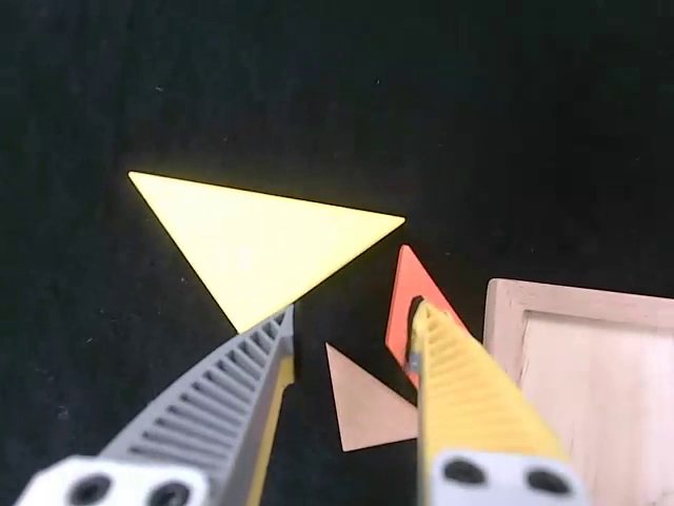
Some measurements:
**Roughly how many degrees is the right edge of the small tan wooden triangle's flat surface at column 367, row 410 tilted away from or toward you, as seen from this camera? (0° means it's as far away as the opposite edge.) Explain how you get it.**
Normal (right, down, forward): x=0.05, y=-0.09, z=-0.99
Result: Away from me by 7°

